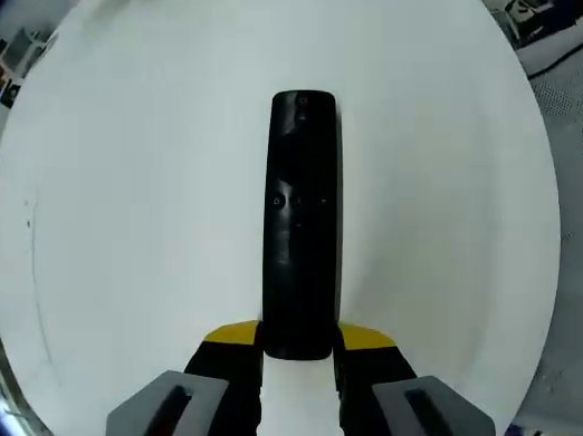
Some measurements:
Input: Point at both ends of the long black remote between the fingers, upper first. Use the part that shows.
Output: (309,90) and (293,359)
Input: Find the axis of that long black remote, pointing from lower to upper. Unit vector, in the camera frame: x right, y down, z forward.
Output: [0.07, -0.99, 0.12]
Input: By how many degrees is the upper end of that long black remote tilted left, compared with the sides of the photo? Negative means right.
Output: -3
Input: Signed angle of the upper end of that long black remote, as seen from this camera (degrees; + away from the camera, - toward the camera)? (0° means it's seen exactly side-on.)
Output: 7
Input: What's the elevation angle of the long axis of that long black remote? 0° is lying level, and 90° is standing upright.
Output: 3 degrees
